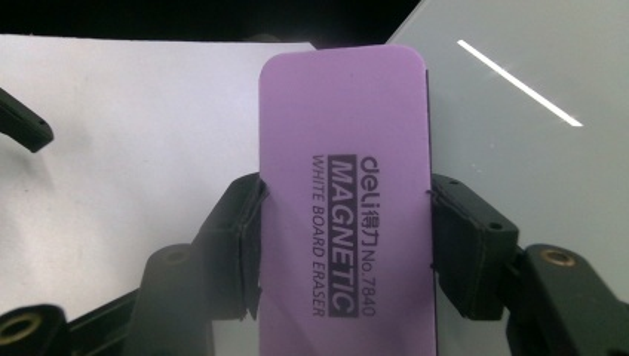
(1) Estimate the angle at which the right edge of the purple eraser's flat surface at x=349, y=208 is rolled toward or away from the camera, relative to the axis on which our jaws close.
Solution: 8° toward
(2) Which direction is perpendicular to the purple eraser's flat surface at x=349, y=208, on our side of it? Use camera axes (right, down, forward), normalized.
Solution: x=-0.14, y=-0.07, z=-0.99
